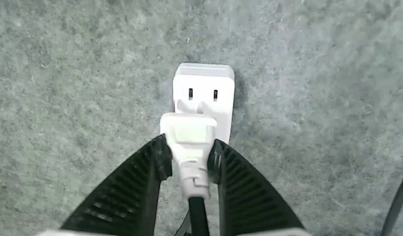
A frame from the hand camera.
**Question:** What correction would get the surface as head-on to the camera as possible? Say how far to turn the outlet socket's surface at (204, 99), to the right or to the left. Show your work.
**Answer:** Normal (right, down, forward): (-0.07, 0.48, -0.87)
Result: Turn it 4° right.

